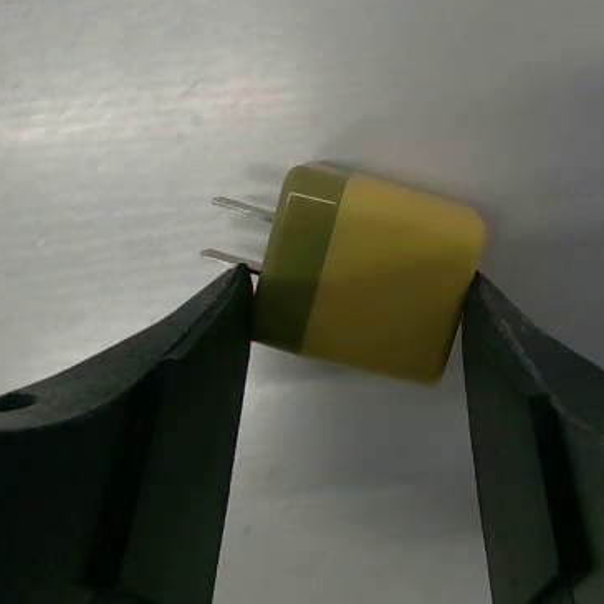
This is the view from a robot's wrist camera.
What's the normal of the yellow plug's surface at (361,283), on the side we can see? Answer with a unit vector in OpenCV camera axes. (-0.18, 0.24, -0.95)
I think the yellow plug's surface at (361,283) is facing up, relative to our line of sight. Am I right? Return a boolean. false
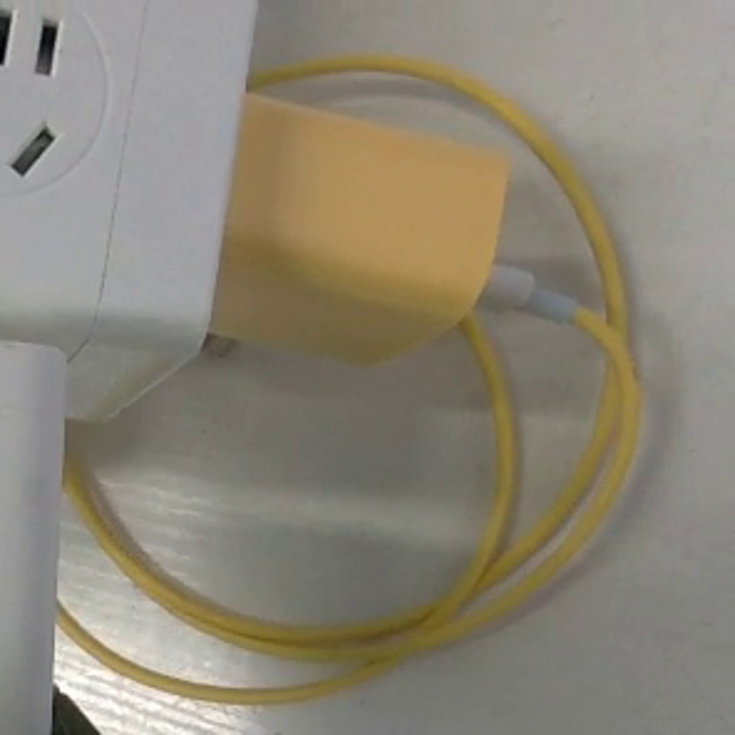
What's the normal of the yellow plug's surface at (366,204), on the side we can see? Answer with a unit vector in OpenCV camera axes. (0.26, -0.21, -0.94)
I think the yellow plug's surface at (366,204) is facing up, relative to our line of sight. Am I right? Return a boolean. true
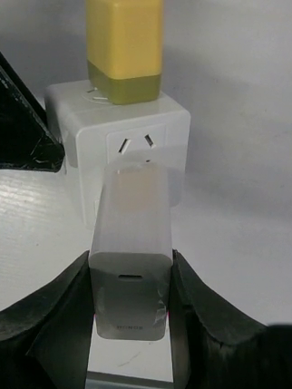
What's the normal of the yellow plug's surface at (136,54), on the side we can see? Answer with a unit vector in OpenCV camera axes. (0.31, 0.59, -0.74)
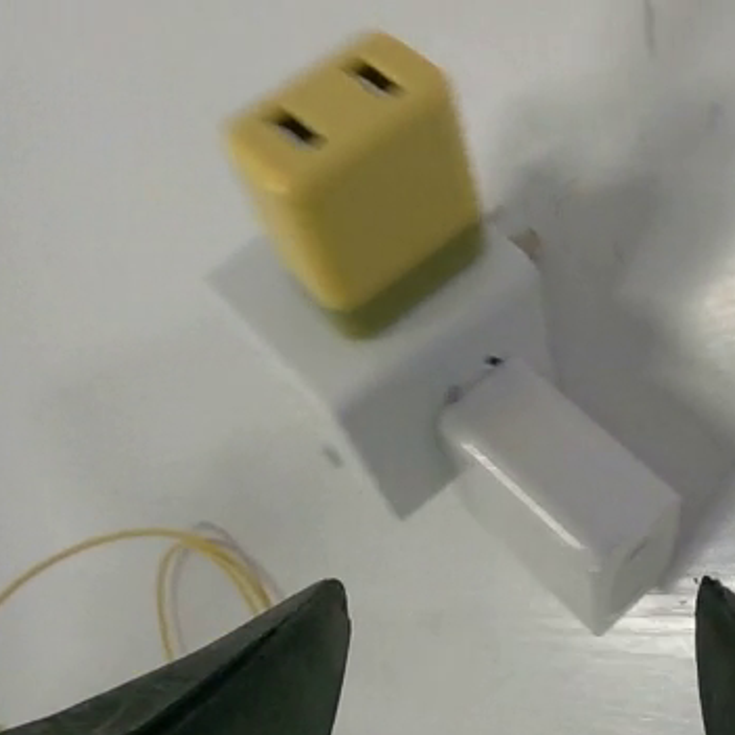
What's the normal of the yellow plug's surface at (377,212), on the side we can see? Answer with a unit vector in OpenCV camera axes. (0.37, 0.70, -0.61)
